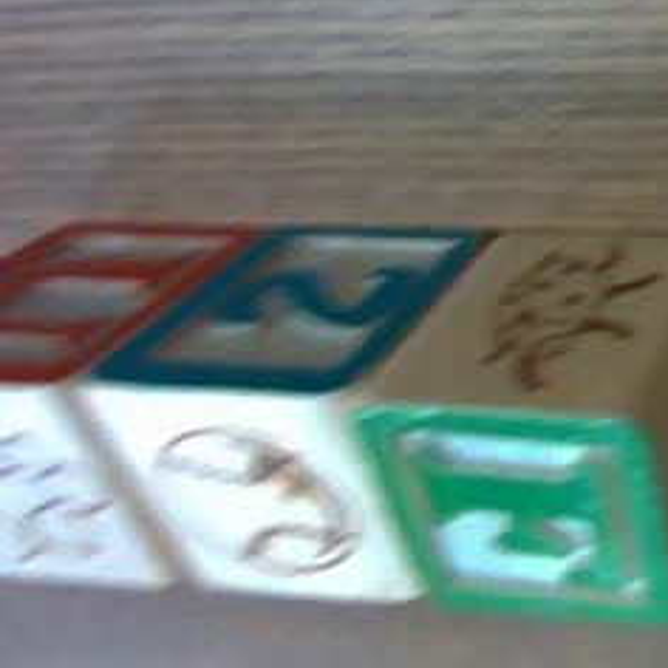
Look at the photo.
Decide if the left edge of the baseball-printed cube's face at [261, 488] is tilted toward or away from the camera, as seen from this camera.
away from the camera
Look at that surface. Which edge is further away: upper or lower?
the lower edge
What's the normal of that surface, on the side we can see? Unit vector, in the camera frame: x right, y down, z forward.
[-0.53, 0.57, -0.62]
